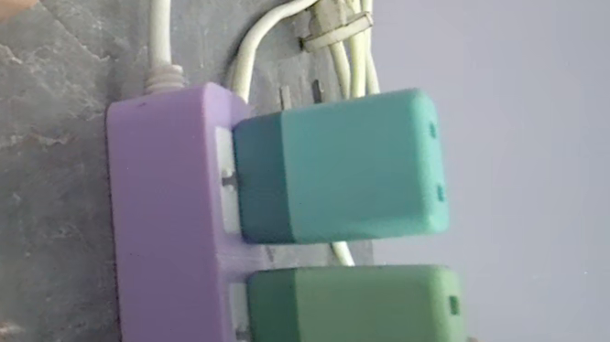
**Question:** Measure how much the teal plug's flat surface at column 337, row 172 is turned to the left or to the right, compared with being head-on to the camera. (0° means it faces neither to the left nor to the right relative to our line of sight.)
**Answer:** 10 degrees left

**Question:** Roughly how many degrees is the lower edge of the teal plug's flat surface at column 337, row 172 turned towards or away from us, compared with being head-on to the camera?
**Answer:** 4 degrees towards

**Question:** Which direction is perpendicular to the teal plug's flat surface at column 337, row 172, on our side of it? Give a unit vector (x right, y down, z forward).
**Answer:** (-0.20, -0.07, -0.98)

